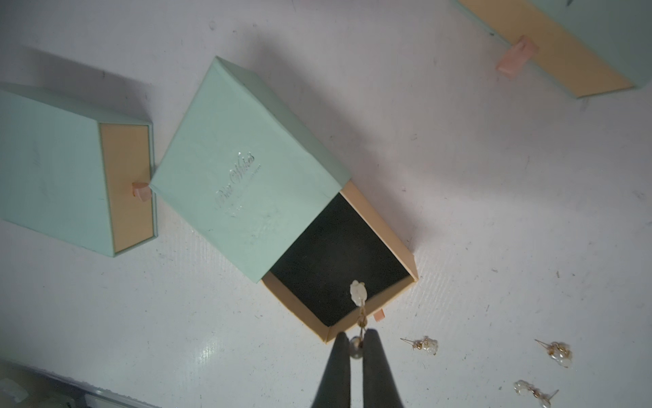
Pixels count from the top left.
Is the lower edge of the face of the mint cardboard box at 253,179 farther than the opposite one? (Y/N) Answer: Y
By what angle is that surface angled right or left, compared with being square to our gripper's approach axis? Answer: Left by 9 deg.
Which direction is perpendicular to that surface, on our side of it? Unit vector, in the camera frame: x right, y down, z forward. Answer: (-0.20, 0.28, -0.94)
